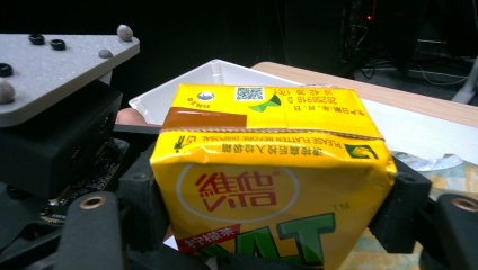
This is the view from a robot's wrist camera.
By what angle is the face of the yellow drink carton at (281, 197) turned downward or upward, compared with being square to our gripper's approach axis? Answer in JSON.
{"direction": "down", "degrees": 15}
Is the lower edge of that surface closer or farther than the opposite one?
Farther.
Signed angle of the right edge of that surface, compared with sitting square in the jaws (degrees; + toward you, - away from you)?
1
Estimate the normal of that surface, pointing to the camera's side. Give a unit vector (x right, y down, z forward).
(-0.02, 0.55, -0.83)
